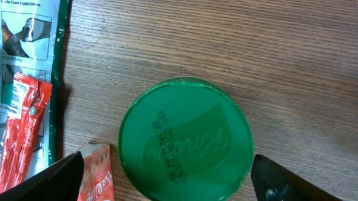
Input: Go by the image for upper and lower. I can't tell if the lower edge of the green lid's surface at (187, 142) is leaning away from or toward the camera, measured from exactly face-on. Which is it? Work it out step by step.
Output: Normal (right, down, forward): (-0.05, 0.15, -0.99)
Result: Away.
